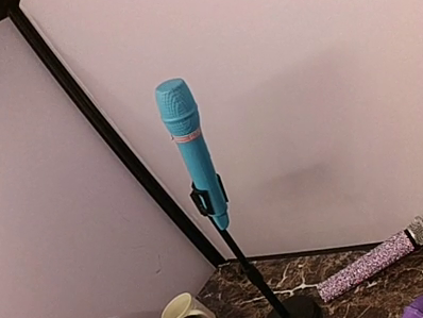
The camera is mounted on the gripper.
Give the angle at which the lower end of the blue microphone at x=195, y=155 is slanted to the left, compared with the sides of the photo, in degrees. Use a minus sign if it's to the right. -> -20
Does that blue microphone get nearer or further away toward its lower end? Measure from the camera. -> further away
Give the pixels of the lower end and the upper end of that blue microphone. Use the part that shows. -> x=223, y=230 and x=168, y=80
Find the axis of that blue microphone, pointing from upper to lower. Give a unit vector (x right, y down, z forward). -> [0.27, 0.79, 0.56]
